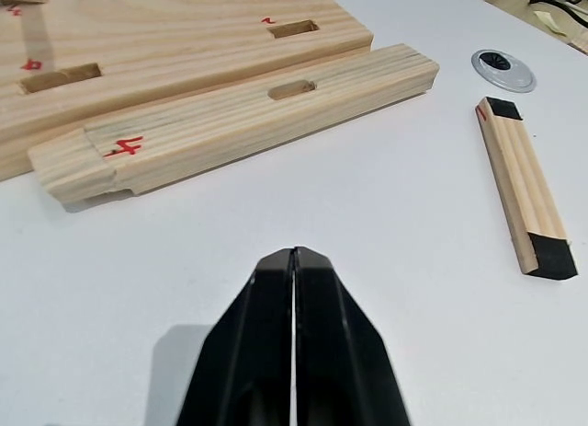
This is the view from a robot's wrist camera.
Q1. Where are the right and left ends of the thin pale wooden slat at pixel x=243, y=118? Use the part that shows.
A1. x=437, y=60 and x=39, y=179

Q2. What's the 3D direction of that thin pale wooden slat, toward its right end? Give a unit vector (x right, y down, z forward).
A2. (0.85, -0.38, 0.37)

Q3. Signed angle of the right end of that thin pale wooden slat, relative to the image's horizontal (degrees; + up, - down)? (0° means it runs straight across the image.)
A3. 17

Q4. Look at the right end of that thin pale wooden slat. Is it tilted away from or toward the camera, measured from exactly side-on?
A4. Away

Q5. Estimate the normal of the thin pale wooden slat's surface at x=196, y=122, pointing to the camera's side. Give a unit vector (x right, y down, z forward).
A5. (0.17, -0.46, -0.87)

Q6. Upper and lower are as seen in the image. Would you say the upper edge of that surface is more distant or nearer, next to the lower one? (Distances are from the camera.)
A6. More distant

